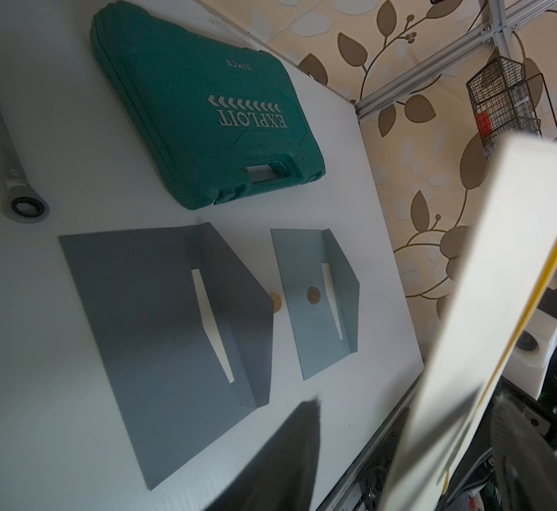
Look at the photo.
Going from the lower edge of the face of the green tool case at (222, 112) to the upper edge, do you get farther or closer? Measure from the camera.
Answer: Farther.
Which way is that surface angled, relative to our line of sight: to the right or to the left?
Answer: To the right.
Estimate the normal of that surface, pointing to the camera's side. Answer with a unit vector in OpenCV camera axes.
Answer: x=0.62, y=-0.25, z=-0.74
